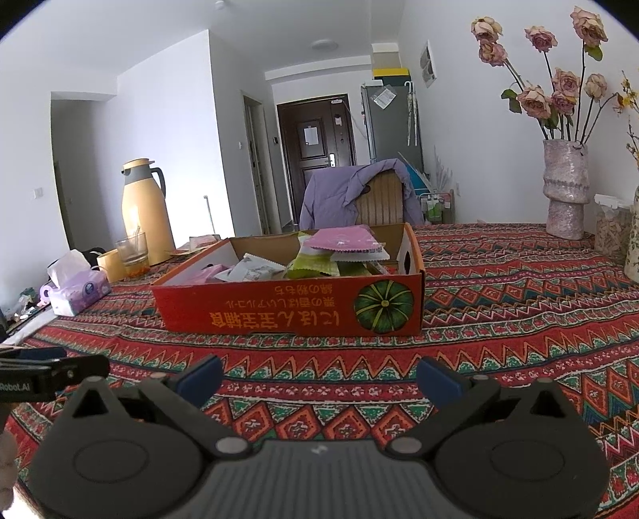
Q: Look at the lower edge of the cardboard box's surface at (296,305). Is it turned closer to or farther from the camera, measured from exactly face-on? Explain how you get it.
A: Normal (right, down, forward): (-0.19, 0.38, -0.90)
Result: farther from the camera
